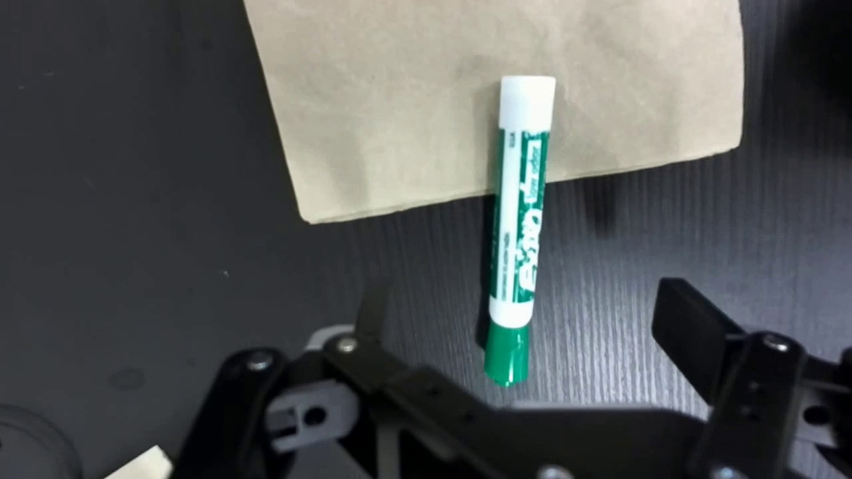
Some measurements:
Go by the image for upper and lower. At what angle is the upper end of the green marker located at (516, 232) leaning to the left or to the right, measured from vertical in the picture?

Right by 4 degrees

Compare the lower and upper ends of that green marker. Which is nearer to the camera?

Upper

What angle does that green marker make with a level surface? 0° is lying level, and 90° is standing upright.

0 degrees

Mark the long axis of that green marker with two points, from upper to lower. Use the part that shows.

(528, 76) and (506, 386)

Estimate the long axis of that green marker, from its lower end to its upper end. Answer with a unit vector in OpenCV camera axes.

(0.01, -0.95, -0.31)

